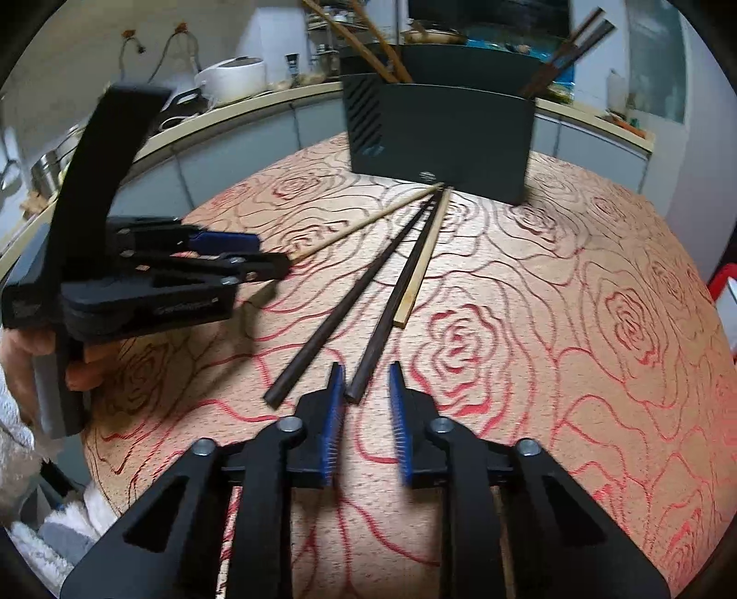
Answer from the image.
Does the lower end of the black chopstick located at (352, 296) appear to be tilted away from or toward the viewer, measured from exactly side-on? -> Toward.
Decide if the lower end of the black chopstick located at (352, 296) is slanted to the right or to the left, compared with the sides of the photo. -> Left.
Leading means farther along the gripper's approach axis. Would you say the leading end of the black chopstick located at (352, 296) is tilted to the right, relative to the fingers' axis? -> Yes.
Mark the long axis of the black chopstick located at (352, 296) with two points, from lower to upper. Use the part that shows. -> (267, 404) and (438, 190)
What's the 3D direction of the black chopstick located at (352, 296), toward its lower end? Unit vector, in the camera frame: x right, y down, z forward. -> (-0.47, 0.64, -0.61)
